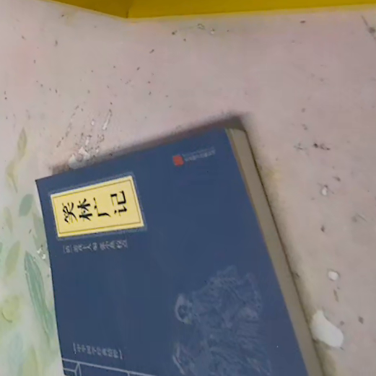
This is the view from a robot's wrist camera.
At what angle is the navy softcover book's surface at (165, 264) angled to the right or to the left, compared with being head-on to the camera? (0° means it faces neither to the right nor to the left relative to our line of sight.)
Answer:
Left by 44°.
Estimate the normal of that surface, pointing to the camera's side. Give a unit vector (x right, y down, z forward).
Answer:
[-0.66, -0.02, -0.75]
